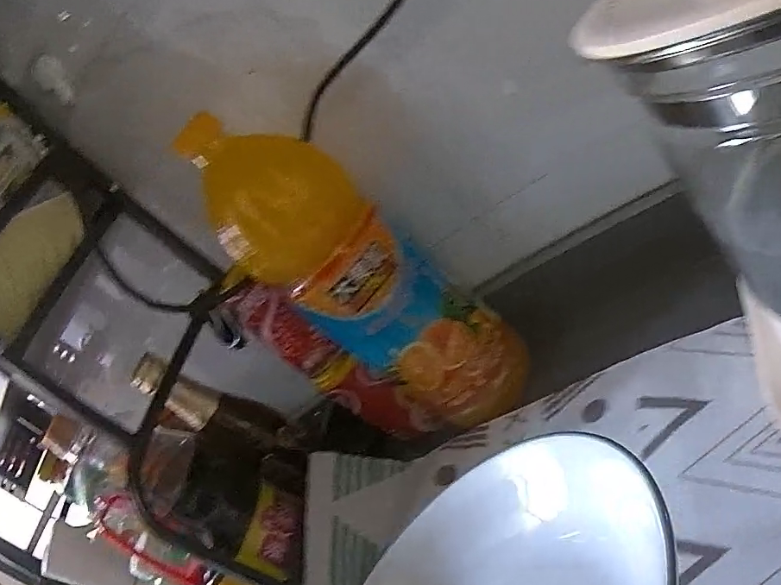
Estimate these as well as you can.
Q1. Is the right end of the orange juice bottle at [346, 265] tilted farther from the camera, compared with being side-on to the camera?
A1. Yes.

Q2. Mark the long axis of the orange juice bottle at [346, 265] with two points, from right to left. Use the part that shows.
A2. [511, 409] and [188, 123]

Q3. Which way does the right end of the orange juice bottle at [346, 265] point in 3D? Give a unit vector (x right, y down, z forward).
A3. x=0.73, y=0.64, z=0.25

